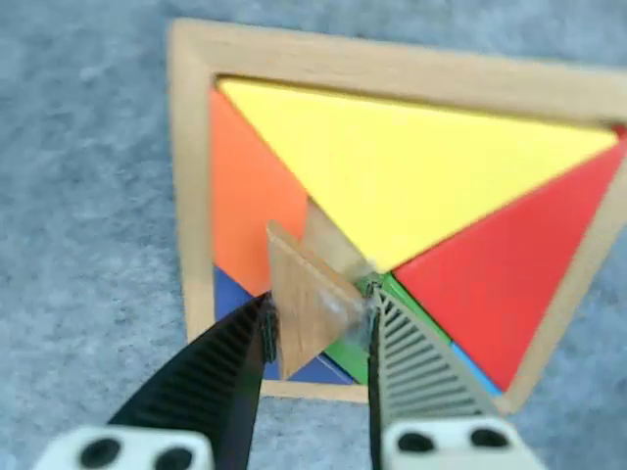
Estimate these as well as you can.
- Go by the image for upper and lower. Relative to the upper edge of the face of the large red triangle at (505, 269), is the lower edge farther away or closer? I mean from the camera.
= Farther away
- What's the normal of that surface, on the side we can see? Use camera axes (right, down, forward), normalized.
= (0.00, 0.53, -0.85)
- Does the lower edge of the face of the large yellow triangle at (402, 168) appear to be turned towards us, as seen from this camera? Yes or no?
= No
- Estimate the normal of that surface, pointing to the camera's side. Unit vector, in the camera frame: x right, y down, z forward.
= (-0.02, 0.52, -0.85)
